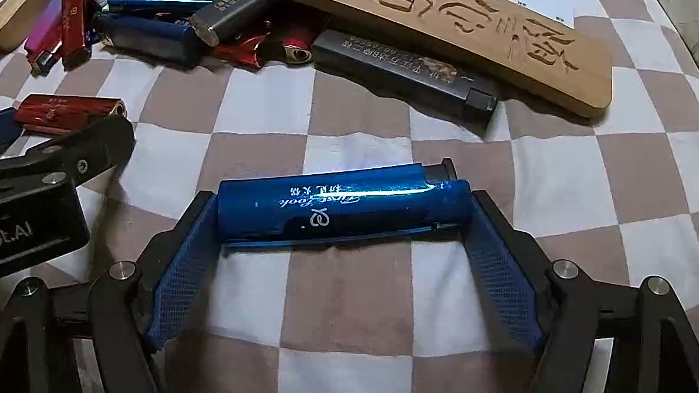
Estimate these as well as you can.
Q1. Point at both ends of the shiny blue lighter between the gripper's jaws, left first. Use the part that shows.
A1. (215, 216) and (470, 189)

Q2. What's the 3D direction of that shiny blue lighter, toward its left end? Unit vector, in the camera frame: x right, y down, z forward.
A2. [-0.99, 0.11, 0.03]

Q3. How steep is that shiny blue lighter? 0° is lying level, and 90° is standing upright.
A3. 0°

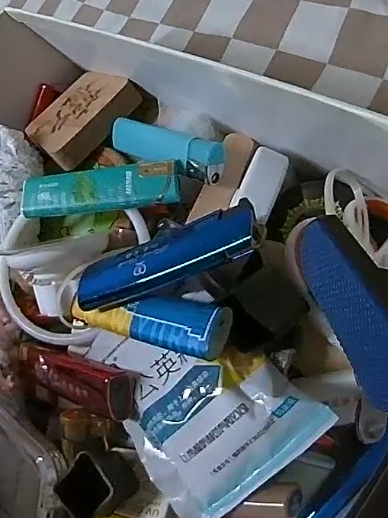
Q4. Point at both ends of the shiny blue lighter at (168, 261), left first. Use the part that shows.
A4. (74, 298) and (259, 218)

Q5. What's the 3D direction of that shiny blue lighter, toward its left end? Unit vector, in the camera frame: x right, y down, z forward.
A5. [-0.82, 0.36, 0.45]

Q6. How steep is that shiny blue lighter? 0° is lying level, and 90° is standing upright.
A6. 3°

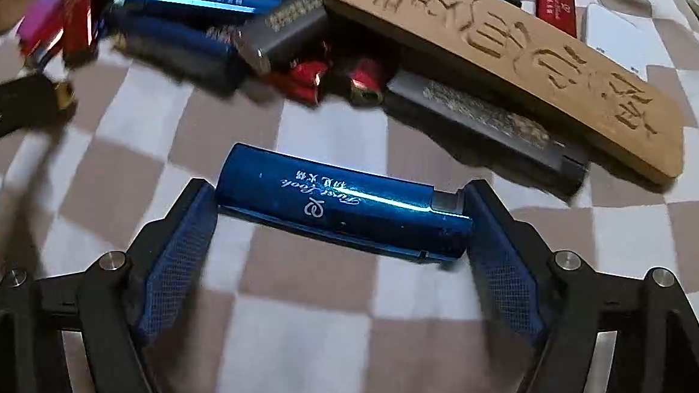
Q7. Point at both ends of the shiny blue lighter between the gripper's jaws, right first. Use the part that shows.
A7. (470, 235) and (221, 169)

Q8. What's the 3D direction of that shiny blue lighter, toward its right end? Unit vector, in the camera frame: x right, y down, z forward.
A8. [0.96, 0.25, -0.14]

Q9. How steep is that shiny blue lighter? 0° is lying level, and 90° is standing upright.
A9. 2°

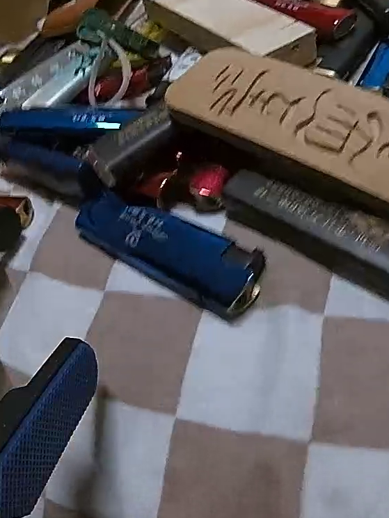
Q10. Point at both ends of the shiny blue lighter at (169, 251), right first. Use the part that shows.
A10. (258, 293) and (82, 206)

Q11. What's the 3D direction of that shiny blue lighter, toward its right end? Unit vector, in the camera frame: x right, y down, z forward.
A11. [0.76, 0.36, -0.54]

